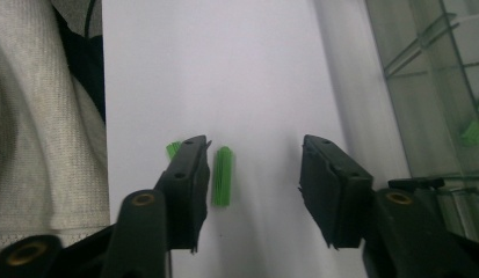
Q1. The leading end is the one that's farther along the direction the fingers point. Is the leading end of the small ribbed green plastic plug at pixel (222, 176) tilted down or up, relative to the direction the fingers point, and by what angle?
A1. up by 65°

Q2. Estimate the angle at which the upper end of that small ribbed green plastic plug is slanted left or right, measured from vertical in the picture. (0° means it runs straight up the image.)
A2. right by 4°

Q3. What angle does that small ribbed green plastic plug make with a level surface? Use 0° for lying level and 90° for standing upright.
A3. 2°

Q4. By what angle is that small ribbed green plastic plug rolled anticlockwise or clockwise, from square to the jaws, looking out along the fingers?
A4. clockwise by 4°

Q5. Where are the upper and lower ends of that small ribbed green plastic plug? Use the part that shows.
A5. (224, 146) and (220, 206)

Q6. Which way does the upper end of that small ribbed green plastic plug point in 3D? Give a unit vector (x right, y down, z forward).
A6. [0.06, -0.99, 0.12]

